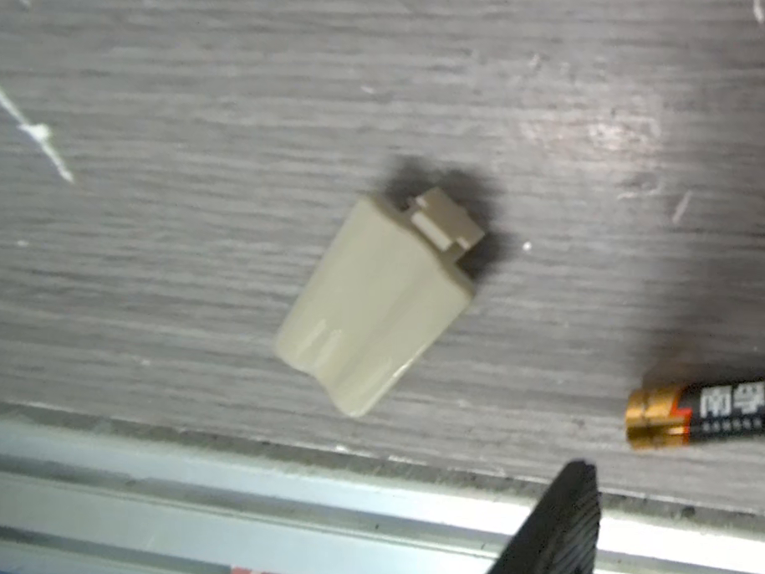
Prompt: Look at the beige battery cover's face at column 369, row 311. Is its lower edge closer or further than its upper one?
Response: further

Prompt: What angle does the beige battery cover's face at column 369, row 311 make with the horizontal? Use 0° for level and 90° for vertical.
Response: 8°

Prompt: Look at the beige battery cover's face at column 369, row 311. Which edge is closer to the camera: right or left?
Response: right

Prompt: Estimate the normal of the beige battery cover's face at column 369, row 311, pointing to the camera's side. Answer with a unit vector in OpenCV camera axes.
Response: x=-0.64, y=0.58, z=-0.51

